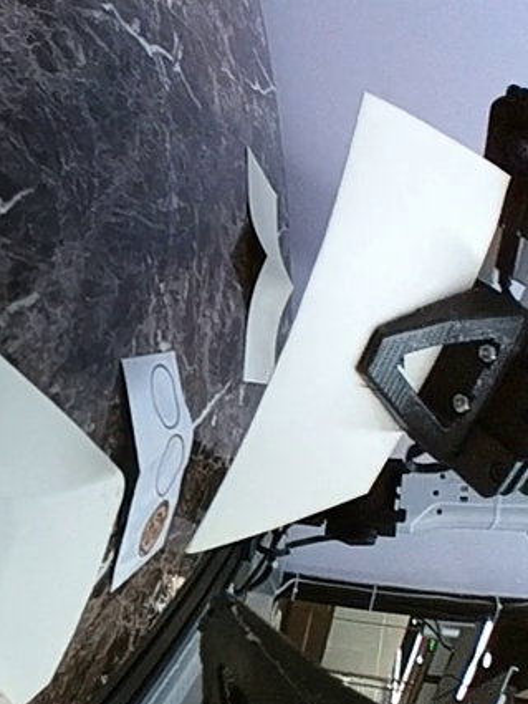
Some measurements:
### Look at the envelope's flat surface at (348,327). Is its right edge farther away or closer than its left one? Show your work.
Normal (right, down, forward): [0.60, 0.50, -0.62]
Result: farther away

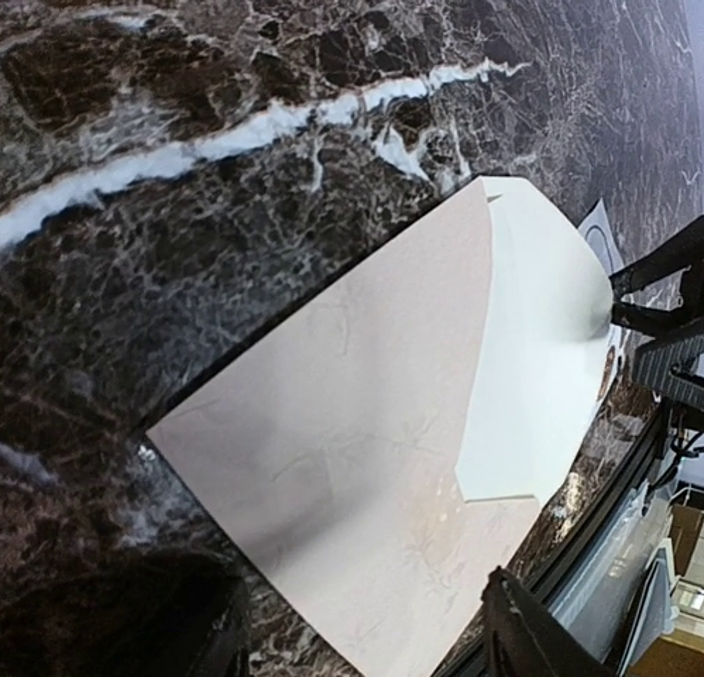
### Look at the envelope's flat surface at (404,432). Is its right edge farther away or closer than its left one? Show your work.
Normal (right, down, forward): [0.66, 0.15, -0.73]
Result: farther away

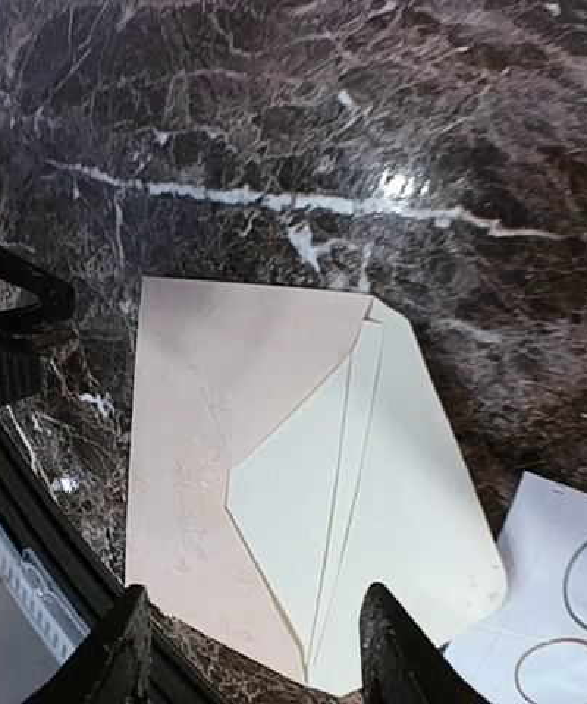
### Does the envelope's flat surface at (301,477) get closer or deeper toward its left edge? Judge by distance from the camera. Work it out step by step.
Normal (right, down, forward): [-0.51, 0.03, -0.86]
Result: deeper

